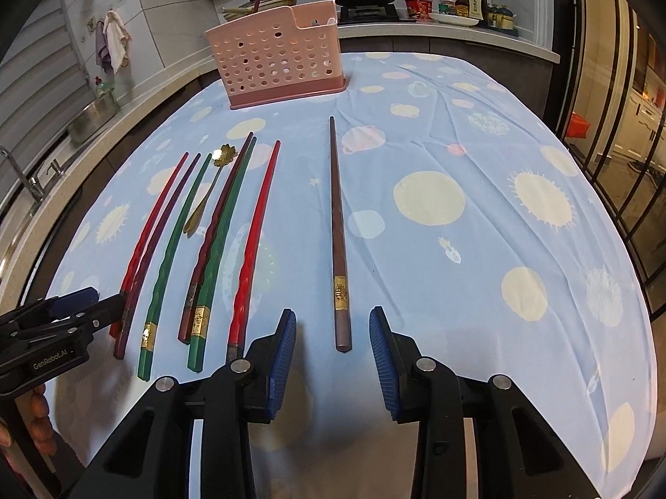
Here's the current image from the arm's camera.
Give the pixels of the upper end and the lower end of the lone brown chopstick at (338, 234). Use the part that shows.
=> (332, 116) and (343, 352)
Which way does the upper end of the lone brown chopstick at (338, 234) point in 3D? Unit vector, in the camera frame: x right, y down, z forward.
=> x=-0.02, y=-0.80, z=0.60
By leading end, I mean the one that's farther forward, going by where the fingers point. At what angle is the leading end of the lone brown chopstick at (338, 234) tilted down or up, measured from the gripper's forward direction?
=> Up by 39°.
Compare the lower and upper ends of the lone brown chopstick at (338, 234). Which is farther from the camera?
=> Upper.
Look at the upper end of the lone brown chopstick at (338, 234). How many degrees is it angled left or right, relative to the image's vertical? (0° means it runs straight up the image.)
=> Left by 3°.
